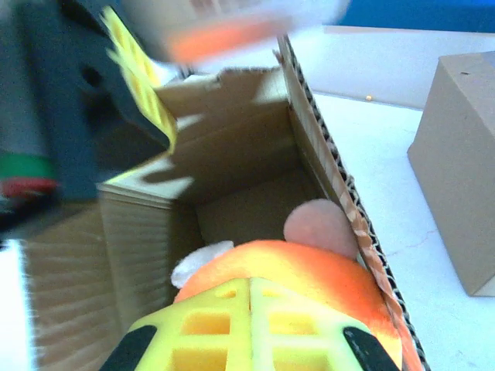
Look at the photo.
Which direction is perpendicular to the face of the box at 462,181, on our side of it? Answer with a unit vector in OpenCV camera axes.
(-0.98, 0.08, 0.16)
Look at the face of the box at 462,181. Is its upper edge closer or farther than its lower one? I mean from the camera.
closer
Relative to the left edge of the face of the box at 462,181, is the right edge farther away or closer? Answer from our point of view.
closer
